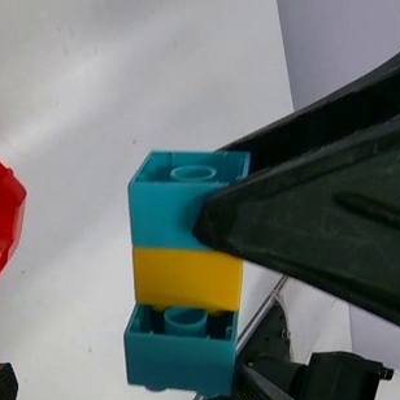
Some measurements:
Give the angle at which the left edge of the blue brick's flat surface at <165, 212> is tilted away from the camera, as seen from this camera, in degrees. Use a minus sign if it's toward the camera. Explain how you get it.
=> Normal (right, down, forward): [-0.08, 0.29, -0.95]
Result: 8
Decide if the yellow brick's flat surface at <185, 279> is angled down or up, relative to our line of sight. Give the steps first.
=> Normal (right, down, forward): [-0.08, 0.27, -0.96]
Result: down
